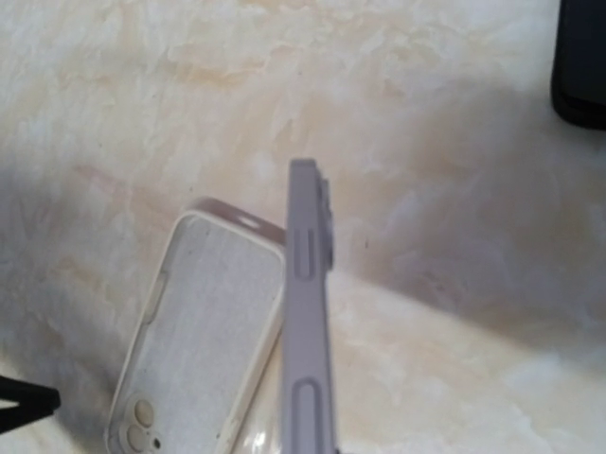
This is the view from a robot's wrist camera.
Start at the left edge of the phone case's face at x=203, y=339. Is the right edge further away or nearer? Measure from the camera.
Nearer.
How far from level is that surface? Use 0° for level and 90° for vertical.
0 degrees.
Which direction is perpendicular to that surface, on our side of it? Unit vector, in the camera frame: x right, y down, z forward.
x=-0.46, y=-0.14, z=-0.88
